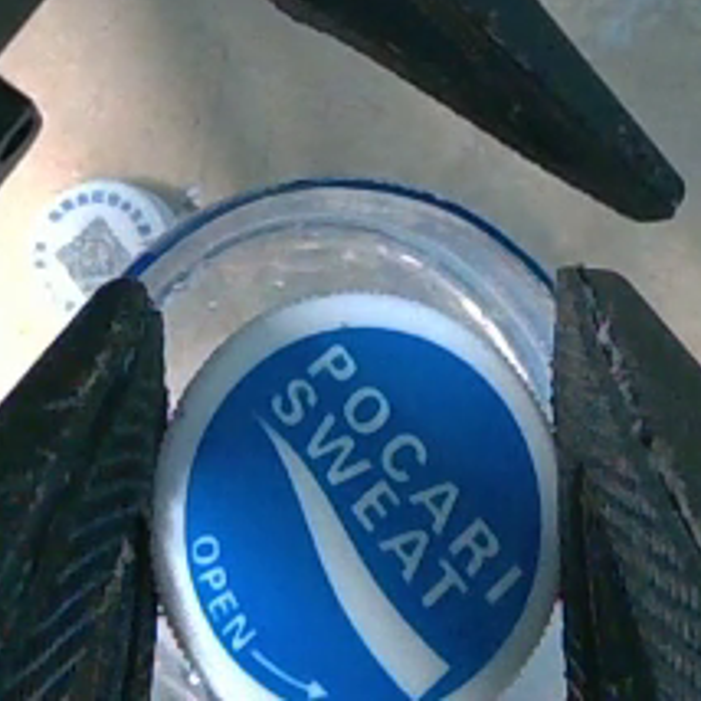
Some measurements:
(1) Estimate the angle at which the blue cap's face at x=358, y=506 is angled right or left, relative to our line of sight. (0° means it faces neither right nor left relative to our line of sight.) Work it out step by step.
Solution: Normal (right, down, forward): [0.08, -0.03, -1.00]
Result: Right by 5 deg.
